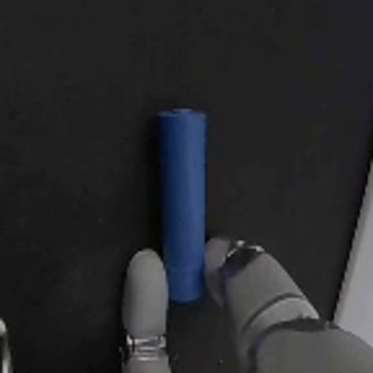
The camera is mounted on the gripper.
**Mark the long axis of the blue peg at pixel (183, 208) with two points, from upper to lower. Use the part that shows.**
(183, 109) and (184, 304)

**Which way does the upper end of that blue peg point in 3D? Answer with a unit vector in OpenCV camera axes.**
(0.00, -0.94, -0.35)

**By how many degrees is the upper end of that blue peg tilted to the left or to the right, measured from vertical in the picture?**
0 deg.

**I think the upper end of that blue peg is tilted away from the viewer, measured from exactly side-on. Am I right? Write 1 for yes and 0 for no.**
0

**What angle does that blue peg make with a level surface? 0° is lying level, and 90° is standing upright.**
4 deg.

